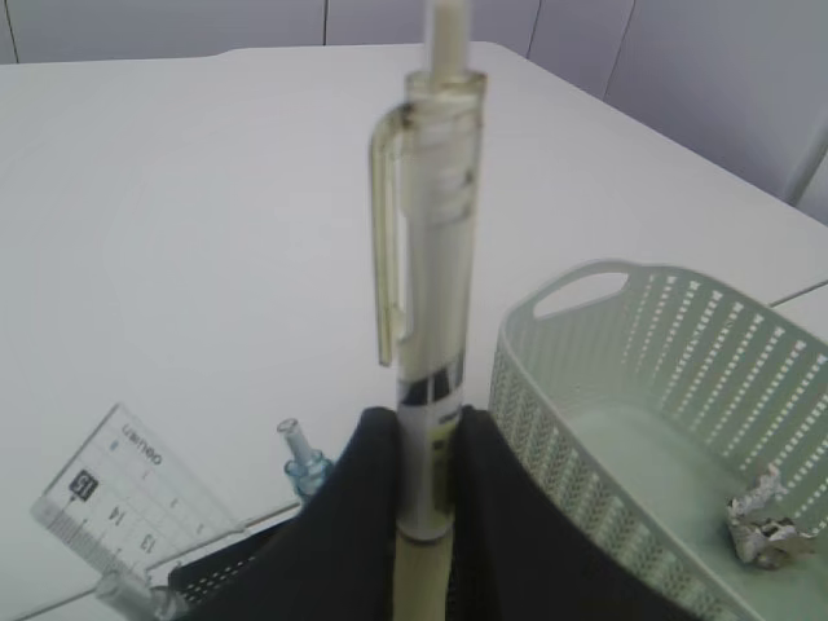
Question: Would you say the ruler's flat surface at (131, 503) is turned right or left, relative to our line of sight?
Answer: right

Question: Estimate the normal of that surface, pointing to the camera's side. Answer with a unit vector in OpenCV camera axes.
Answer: [0.84, -0.20, -0.50]

